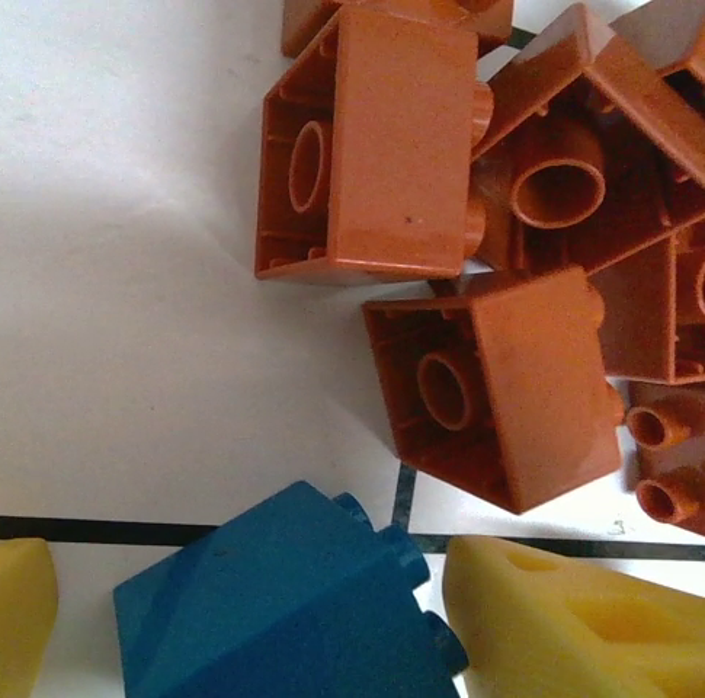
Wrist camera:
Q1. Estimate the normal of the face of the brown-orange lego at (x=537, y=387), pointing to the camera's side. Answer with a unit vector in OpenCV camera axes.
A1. x=0.43, y=0.05, z=-0.90

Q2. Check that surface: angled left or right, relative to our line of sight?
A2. right

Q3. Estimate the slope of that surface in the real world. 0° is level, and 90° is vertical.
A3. 1 deg

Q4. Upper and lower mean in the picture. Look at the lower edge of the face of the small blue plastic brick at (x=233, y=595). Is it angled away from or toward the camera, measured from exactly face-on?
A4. toward the camera

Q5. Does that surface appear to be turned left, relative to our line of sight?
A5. yes

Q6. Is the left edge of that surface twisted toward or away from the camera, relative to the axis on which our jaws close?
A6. away from the camera

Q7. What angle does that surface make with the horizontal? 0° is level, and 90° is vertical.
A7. 80 deg

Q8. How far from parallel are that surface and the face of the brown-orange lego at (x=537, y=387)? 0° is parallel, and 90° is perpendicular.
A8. 79 deg

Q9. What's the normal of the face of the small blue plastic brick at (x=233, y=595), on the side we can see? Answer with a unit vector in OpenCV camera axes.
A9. x=-0.28, y=-0.88, z=-0.39

